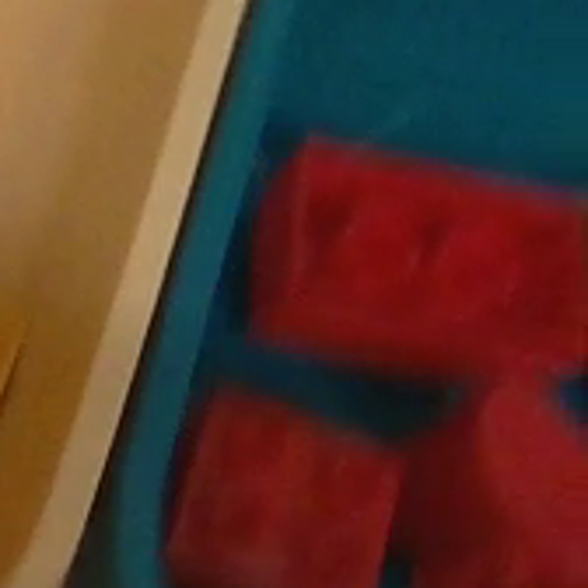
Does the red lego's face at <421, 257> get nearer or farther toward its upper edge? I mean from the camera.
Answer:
farther
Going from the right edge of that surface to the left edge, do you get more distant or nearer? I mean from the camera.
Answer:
nearer
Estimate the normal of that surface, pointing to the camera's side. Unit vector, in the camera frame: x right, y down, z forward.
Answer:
(0.37, -0.33, -0.87)
